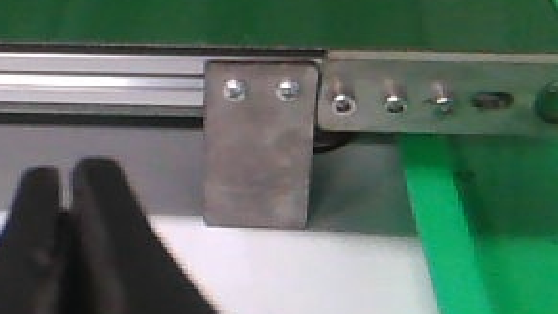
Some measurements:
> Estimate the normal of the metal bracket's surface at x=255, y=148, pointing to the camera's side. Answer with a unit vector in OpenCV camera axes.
x=0.01, y=0.68, z=-0.73
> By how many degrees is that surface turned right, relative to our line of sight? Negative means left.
-1
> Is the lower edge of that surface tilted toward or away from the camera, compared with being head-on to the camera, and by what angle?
Away by 43°
